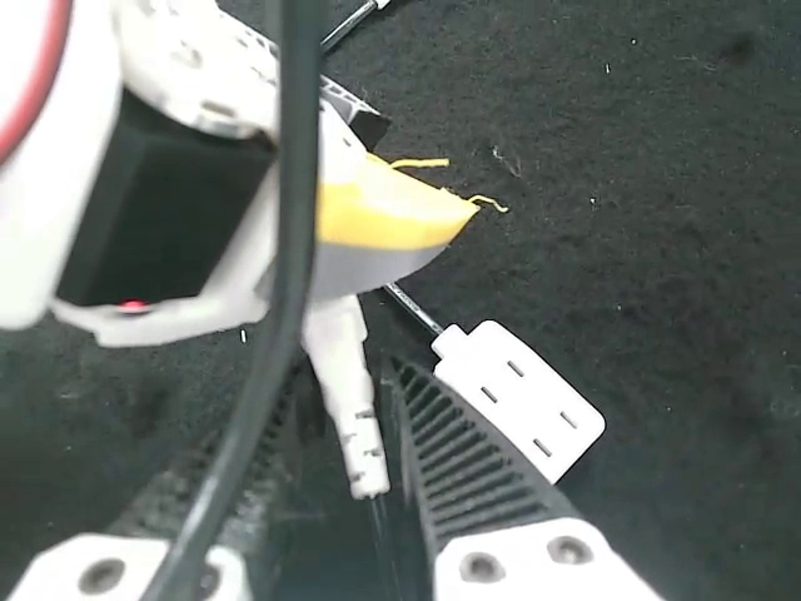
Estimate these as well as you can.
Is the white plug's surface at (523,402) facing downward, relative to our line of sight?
nope
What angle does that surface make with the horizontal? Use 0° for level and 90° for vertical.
1 deg
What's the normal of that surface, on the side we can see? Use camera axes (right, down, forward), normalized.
(-0.02, -0.37, -0.93)
